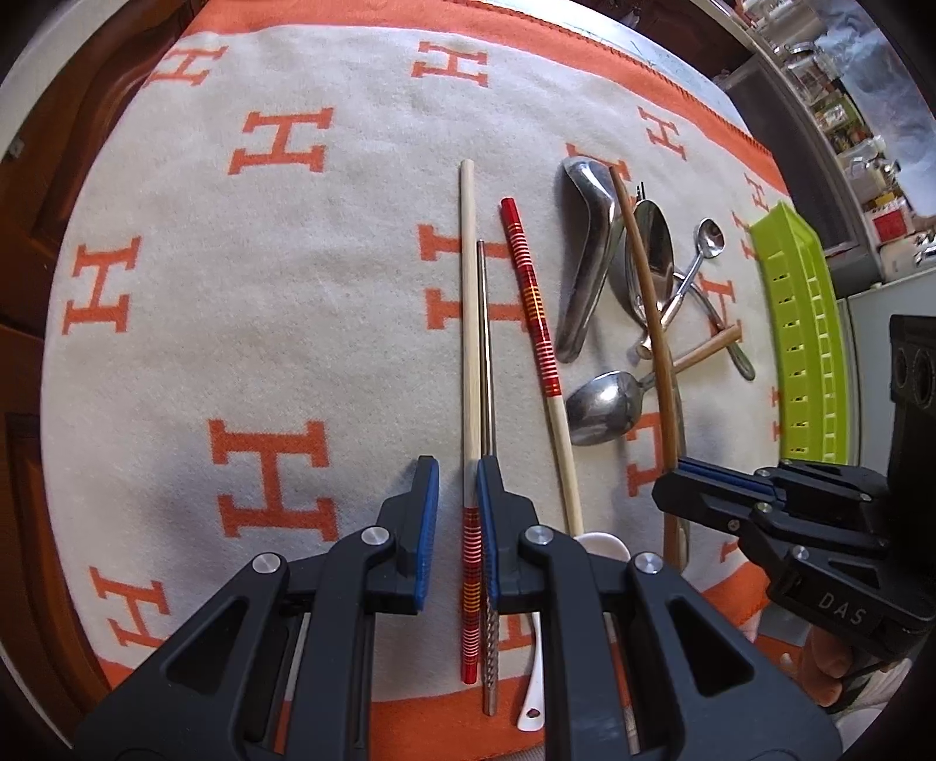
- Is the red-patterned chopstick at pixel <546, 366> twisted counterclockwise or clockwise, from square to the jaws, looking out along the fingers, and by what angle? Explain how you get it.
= Ends: upper <503, 198>; lower <576, 536>
Axis, lower to upper (right, down, forward): [-0.20, -0.98, 0.05]
Fingers: [-0.03, -0.30, 0.95]
Result: 12° counterclockwise.
